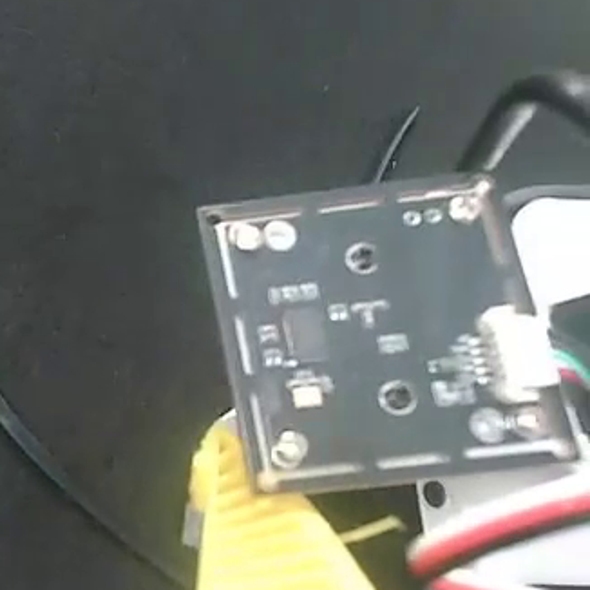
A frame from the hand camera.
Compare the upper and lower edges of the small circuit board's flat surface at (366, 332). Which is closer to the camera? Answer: lower
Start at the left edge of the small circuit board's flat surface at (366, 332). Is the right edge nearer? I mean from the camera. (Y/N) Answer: N
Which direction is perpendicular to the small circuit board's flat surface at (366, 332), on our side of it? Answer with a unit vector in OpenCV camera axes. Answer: (0.15, -0.21, -0.97)
